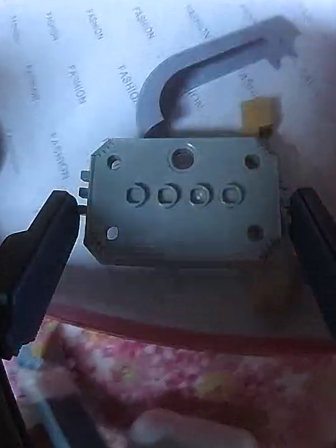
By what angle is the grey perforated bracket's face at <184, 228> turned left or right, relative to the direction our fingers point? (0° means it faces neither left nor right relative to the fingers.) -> left by 5 degrees
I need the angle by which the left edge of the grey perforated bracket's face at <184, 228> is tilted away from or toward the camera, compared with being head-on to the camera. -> away from the camera by 4 degrees
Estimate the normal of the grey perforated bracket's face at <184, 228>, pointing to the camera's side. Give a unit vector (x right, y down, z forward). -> [-0.11, -0.13, -0.98]
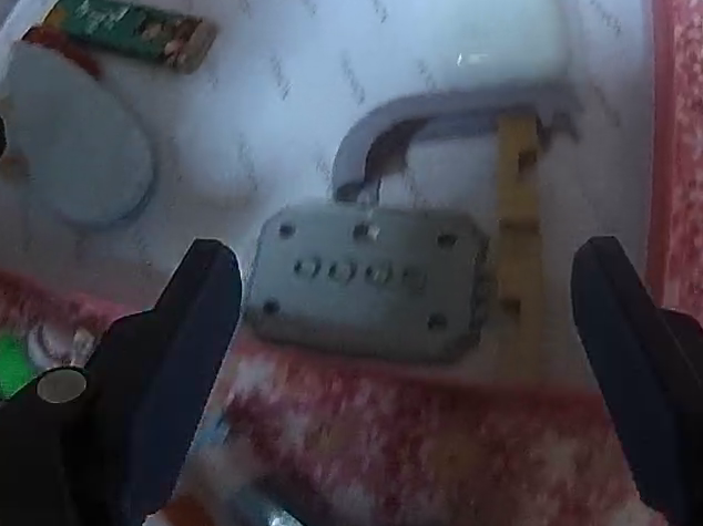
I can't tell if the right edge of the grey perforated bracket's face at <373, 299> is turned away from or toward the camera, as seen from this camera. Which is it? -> toward the camera
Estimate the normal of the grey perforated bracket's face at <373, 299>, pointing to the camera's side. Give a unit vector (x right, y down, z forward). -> [-0.24, -0.35, -0.91]
